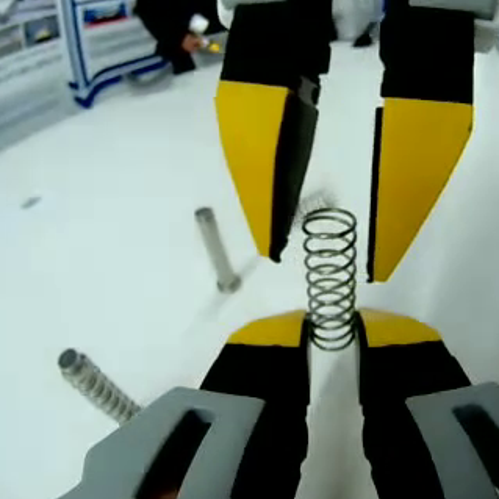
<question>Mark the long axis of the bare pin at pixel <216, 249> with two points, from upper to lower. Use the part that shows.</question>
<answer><201, 207> and <232, 292></answer>
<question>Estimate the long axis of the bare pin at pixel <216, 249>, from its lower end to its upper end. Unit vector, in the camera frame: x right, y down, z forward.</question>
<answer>x=-0.22, y=-0.77, z=-0.60</answer>
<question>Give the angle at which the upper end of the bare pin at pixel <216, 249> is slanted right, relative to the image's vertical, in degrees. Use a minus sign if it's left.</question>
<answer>-20</answer>
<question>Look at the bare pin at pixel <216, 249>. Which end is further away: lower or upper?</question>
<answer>lower</answer>
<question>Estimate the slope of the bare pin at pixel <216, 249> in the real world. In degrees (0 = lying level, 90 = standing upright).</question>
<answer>89°</answer>
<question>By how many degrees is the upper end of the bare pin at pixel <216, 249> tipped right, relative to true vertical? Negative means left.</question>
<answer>0</answer>
